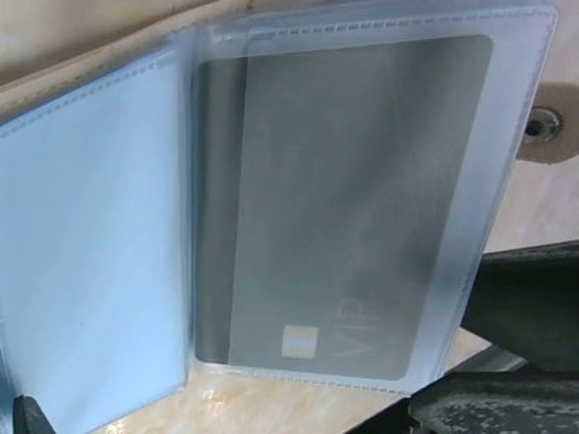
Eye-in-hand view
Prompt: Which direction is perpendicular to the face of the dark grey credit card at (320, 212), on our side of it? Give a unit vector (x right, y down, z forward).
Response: x=-0.09, y=0.38, z=-0.92

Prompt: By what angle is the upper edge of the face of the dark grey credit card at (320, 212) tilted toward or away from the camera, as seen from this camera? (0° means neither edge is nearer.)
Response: 22° toward.

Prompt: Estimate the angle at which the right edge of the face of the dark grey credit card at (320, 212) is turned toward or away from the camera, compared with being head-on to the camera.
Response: 3° toward.

